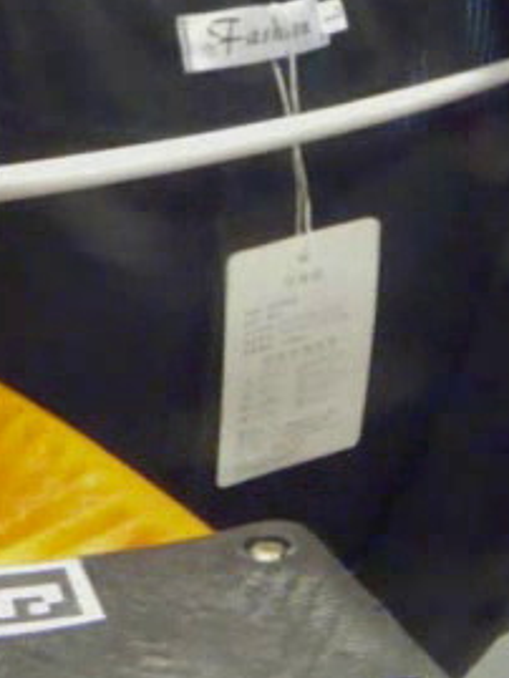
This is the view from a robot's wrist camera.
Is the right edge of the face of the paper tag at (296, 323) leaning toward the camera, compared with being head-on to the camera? No
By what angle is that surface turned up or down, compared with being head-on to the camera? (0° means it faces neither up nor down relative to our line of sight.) Down by 27°
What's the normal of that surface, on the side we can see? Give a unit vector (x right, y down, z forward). x=0.35, y=0.44, z=-0.82
